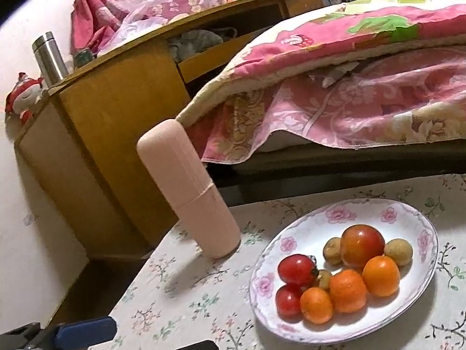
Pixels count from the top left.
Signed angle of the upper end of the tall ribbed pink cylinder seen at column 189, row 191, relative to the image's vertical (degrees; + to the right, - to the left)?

-31

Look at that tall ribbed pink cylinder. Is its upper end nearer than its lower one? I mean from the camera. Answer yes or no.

Yes

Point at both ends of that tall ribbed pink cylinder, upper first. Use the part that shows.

column 153, row 127 and column 228, row 254

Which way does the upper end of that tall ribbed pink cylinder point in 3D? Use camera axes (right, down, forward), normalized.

(-0.43, -0.82, -0.37)

